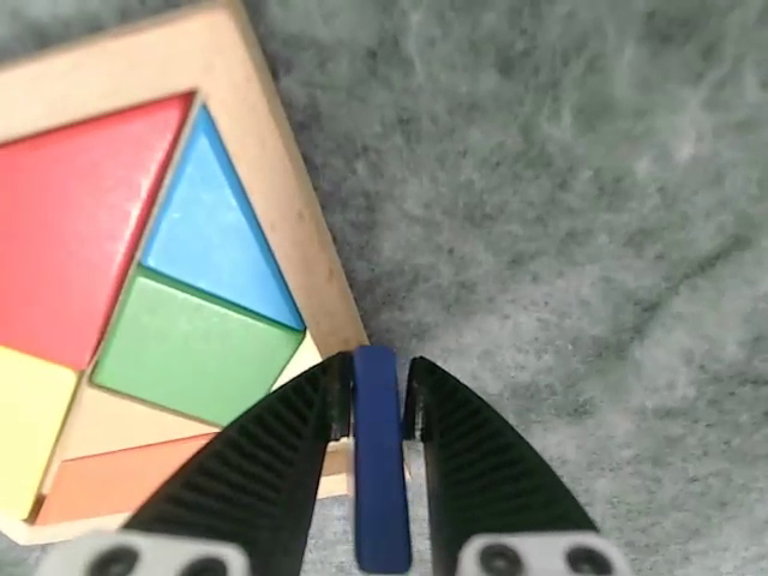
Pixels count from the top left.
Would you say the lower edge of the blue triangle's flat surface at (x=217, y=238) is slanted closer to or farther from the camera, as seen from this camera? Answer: Farther from the camera.
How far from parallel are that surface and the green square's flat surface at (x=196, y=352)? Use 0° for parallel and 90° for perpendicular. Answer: 3 degrees.
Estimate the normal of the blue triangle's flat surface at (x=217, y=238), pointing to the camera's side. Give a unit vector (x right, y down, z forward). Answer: [0.02, 0.64, -0.77]
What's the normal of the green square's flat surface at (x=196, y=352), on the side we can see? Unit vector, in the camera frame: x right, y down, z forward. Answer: [0.03, 0.60, -0.80]
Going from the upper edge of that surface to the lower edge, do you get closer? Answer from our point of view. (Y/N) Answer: N
